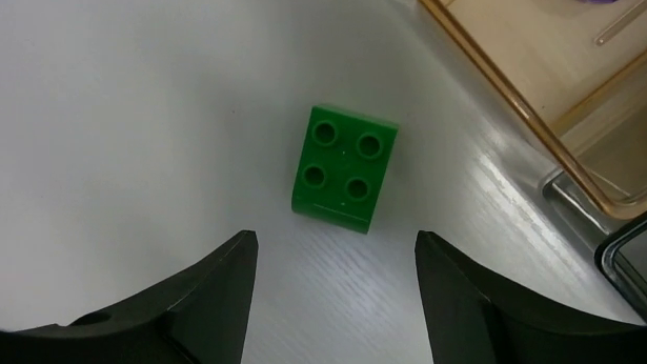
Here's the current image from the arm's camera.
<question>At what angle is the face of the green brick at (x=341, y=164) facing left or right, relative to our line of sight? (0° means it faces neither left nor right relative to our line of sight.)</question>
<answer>left by 9 degrees</answer>
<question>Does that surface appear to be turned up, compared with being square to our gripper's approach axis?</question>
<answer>yes</answer>
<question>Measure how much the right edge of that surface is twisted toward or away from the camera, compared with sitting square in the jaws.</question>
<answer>toward by 9 degrees</answer>
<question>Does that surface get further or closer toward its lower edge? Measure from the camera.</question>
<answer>further</answer>
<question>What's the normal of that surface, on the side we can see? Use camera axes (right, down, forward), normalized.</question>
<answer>[-0.19, 0.23, -0.96]</answer>
